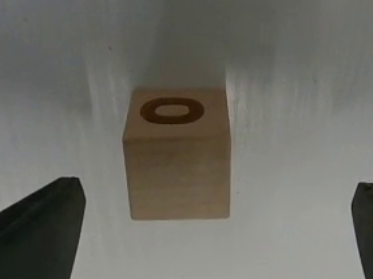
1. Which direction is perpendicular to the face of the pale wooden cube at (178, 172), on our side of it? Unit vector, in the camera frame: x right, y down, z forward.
[0.00, 0.50, -0.87]
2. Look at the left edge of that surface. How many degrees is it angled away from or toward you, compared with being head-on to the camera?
Away from me by 1 degree.
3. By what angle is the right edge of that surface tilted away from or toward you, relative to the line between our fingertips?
Away from me by 3 degrees.
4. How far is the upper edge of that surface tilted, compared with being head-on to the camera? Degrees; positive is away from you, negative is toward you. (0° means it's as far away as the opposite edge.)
-33
